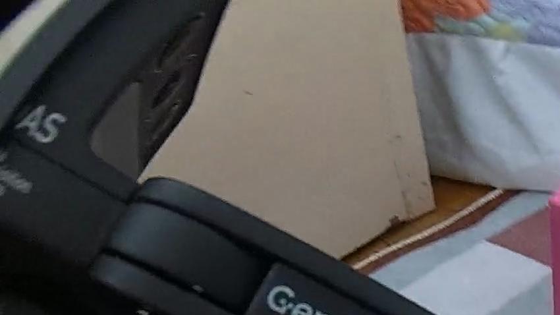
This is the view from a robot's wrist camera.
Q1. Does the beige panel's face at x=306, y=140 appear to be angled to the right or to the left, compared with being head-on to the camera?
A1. right

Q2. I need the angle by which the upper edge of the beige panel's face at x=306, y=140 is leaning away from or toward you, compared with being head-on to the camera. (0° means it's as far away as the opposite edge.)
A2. toward by 4°

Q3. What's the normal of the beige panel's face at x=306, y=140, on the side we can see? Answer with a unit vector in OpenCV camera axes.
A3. (0.41, 0.08, -0.91)

